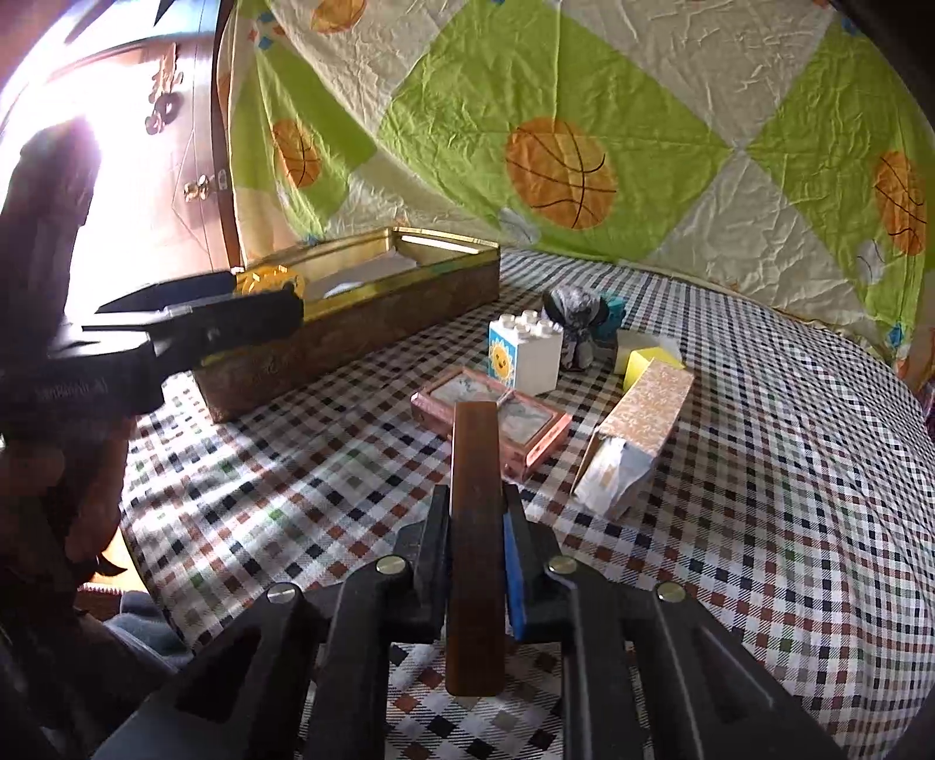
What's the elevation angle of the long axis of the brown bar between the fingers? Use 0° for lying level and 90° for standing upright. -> 13 deg.
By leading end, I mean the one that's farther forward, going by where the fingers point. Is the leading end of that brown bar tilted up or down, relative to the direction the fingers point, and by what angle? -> Up by 36 deg.
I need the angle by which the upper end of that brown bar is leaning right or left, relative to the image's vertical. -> 0 deg.
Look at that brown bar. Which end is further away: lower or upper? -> Upper.
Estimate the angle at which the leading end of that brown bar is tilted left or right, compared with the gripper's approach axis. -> 0 deg.
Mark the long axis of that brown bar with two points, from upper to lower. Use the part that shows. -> (x=474, y=401) and (x=477, y=696)
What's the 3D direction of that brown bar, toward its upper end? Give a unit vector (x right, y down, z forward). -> (0.01, -0.73, 0.68)
